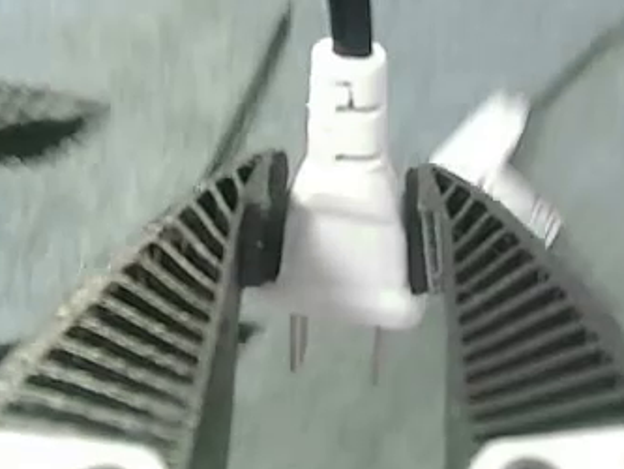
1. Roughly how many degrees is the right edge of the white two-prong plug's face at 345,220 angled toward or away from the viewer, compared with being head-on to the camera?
5° toward.
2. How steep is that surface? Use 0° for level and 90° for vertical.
39°.
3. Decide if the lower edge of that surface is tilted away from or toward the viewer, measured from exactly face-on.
Away.
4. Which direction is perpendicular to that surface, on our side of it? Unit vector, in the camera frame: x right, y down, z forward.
[-0.11, 0.45, -0.89]
